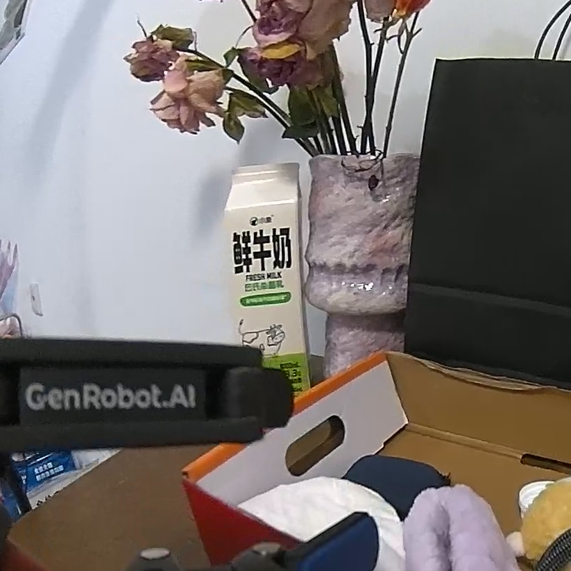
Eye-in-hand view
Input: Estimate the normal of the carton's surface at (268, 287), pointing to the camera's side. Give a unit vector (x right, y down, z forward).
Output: [-0.09, 0.20, -0.98]
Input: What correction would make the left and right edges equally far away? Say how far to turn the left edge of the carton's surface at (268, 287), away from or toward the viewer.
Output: Turn it toward the viewer by 7 deg
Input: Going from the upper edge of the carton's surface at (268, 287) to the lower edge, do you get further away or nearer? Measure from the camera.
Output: Further away
